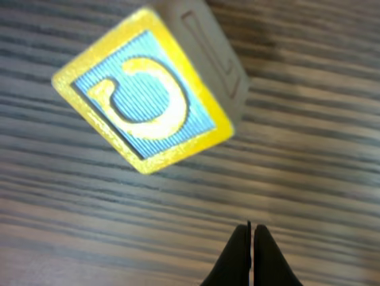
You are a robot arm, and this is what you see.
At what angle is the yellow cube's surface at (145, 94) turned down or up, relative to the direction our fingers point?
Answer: 9 degrees down
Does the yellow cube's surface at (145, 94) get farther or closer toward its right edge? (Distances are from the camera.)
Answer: closer
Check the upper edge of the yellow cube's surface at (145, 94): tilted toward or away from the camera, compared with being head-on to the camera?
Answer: toward
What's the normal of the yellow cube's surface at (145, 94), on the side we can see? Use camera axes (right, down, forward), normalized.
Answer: [-0.32, 0.55, -0.77]
